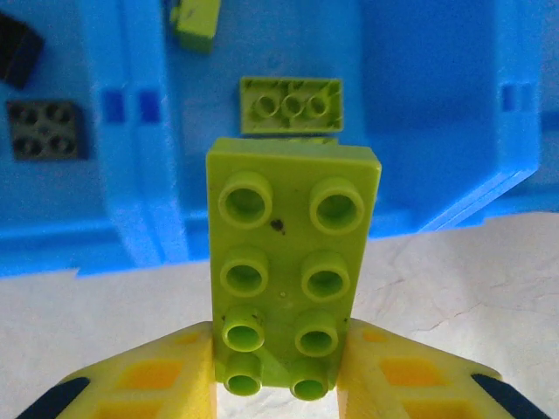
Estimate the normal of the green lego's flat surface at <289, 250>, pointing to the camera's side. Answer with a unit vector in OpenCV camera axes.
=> [-0.01, 0.40, -0.92]
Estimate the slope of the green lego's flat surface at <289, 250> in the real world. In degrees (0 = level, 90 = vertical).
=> 23°
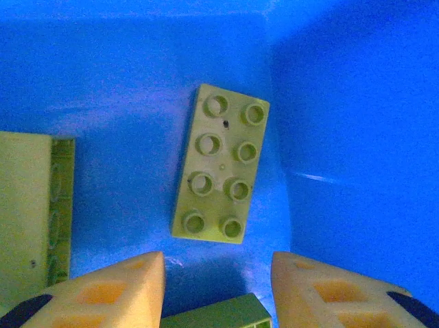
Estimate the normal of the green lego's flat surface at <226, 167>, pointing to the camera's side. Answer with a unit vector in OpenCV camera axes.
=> [0.30, 0.08, -0.95]
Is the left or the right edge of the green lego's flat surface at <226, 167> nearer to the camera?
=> Left
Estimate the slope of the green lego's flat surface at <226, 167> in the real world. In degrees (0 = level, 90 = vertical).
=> 1°
